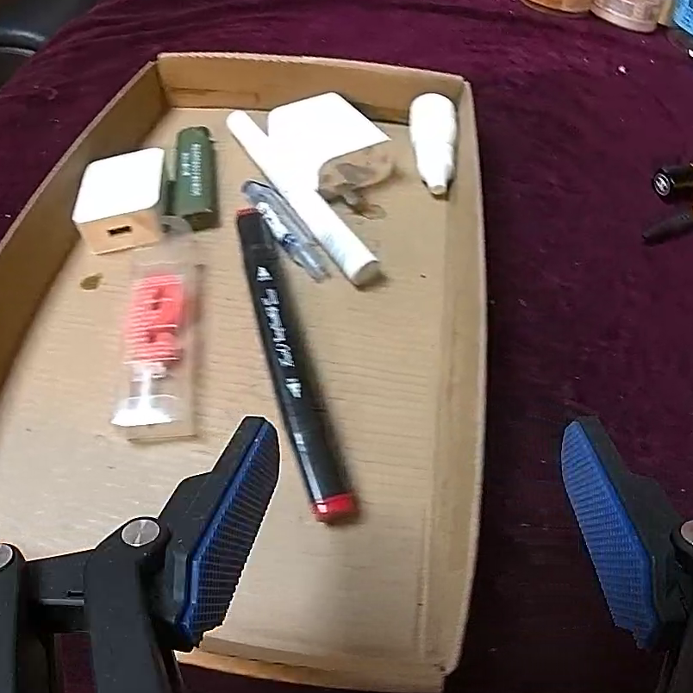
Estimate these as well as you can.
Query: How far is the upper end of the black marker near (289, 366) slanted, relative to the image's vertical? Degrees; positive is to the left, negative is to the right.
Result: 16
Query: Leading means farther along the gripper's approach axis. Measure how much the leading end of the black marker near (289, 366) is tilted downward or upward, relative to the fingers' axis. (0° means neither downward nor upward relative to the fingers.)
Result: upward by 40 deg
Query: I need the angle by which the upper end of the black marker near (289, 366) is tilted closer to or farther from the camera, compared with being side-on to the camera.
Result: farther from the camera by 32 deg
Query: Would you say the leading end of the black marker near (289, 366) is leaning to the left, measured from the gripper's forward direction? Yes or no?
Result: yes
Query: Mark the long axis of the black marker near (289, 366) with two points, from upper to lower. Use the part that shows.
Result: (249, 208) and (338, 521)
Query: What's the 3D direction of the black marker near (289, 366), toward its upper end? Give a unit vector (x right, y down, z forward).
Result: x=-0.29, y=-0.82, z=0.49
